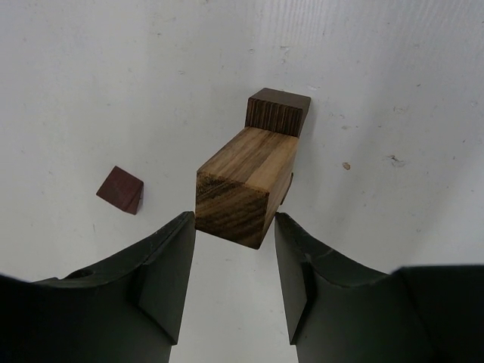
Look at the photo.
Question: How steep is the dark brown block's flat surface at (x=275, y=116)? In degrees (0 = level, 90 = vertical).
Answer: 5°

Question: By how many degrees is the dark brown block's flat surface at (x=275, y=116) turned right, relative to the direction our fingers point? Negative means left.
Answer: -20

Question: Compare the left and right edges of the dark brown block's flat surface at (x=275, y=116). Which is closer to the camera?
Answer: the right edge

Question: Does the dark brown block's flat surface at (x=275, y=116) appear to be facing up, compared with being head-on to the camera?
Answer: no

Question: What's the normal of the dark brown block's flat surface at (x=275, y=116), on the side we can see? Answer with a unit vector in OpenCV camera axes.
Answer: x=-0.32, y=0.37, z=-0.87

